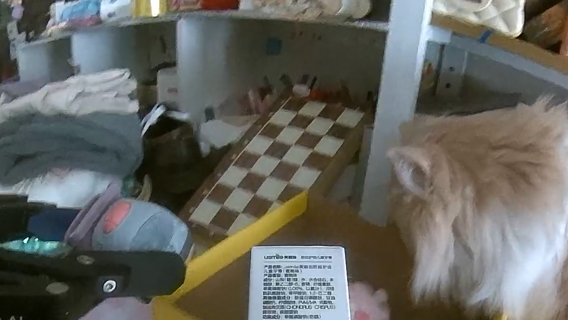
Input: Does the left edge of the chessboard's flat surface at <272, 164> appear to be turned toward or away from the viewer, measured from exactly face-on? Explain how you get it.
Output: Normal (right, down, forward): [-0.23, -0.68, -0.70]
Result: away
